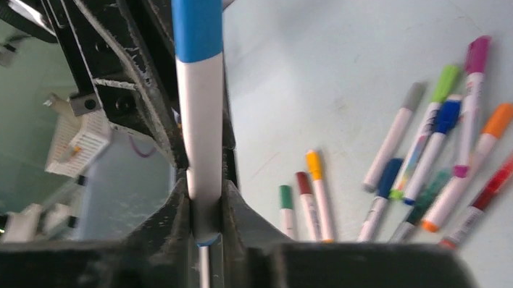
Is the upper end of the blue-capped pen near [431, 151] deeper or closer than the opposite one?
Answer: Deeper.
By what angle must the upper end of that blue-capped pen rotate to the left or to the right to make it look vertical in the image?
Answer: Turn it left by 26 degrees.
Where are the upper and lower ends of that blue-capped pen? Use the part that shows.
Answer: [458, 94] and [406, 203]
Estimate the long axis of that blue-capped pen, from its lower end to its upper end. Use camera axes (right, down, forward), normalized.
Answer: [0.44, -0.89, 0.09]
